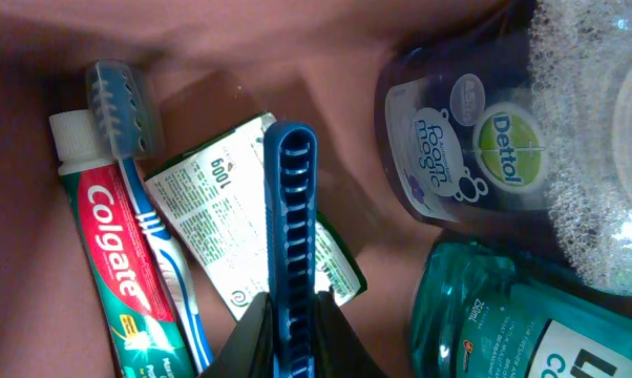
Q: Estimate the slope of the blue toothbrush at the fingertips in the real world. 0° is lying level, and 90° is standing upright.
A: 7 degrees
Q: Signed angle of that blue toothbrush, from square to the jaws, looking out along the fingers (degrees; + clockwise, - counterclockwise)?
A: 0
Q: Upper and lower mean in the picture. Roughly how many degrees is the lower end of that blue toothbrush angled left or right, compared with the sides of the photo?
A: 0 degrees
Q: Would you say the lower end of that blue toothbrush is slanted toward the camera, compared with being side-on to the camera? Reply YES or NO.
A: NO
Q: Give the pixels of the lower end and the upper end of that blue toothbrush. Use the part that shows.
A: x=291, y=377 and x=293, y=122
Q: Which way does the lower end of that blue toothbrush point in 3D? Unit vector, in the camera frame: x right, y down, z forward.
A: [-0.02, 0.98, 0.21]
